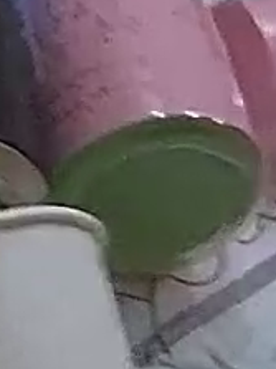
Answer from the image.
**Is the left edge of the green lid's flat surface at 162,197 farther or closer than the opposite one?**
Closer

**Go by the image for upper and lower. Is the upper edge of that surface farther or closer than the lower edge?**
Closer

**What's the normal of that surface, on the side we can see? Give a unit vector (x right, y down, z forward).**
(0.25, 0.72, -0.65)

